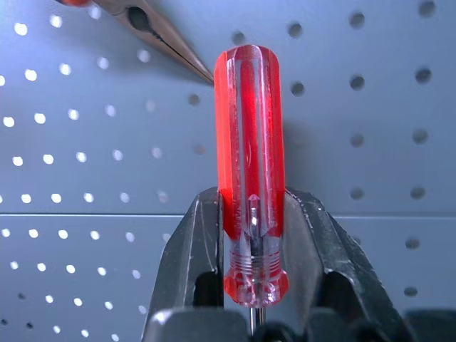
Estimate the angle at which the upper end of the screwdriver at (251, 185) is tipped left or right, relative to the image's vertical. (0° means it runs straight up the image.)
Left by 3°.
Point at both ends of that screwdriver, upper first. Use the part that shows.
(244, 45) and (257, 333)
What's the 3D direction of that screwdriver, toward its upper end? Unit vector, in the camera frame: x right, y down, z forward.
x=-0.05, y=-1.00, z=-0.05
